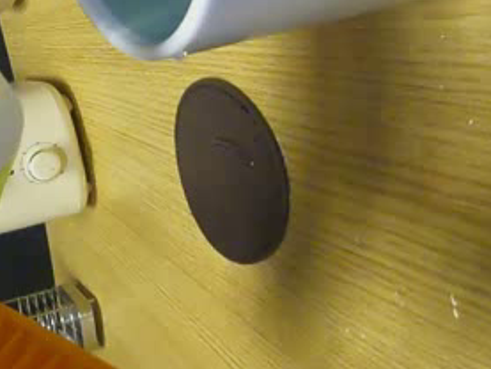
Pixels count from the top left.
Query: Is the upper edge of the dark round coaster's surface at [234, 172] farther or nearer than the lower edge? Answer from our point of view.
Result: nearer
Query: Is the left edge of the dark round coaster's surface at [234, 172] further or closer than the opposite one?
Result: further
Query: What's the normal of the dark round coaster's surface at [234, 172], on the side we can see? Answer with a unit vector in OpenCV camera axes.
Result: [-0.80, 0.30, -0.53]
